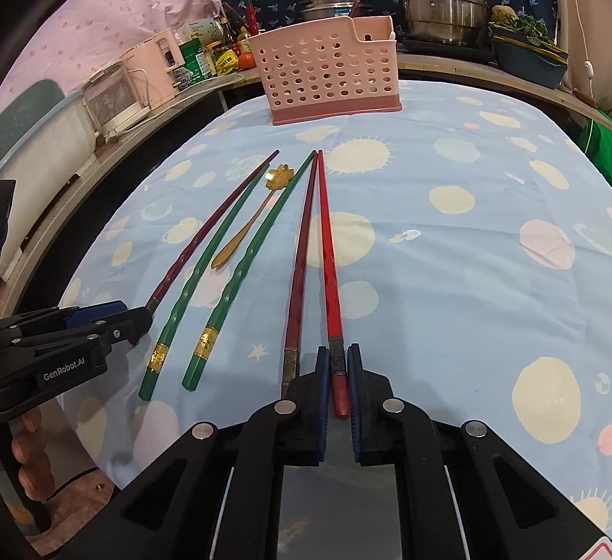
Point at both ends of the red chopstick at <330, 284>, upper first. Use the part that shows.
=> <320, 150> and <343, 418>
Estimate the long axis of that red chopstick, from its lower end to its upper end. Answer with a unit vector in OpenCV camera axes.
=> (-0.01, -0.79, 0.61)
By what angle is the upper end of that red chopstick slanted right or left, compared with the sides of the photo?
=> 5° left
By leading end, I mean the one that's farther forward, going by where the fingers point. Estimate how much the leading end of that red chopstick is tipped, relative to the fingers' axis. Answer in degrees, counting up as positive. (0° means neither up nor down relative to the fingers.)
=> 40
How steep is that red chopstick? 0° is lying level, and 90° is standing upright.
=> 1°
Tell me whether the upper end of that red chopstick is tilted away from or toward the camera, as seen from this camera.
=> away
